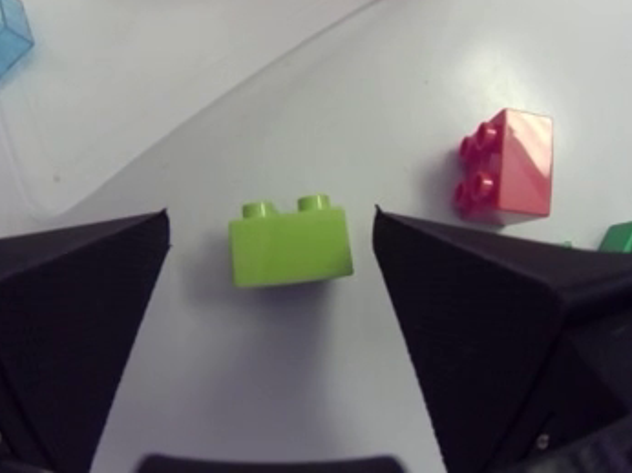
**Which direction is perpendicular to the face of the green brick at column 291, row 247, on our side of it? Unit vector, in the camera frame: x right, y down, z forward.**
x=0.02, y=-0.03, z=-1.00

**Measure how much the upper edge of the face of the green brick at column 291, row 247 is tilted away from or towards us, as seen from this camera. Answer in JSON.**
{"direction": "none", "degrees": 0}

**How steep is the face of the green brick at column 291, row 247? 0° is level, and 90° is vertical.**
0°

